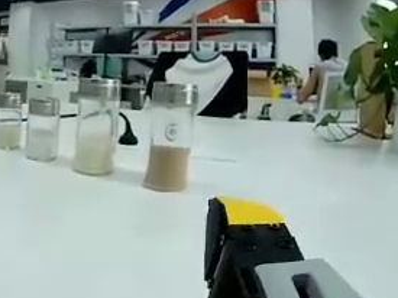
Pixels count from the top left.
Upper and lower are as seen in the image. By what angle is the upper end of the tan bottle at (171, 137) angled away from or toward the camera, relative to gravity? 0 deg
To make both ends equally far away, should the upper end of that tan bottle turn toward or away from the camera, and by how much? turn it away from the camera by 10 deg
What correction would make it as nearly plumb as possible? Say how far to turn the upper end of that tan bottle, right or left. turn it right by 1 deg
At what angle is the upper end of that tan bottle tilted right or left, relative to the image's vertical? right by 5 deg
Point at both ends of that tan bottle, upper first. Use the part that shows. (174, 83) and (165, 190)
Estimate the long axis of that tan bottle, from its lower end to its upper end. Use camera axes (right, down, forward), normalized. [0.08, -0.98, -0.21]
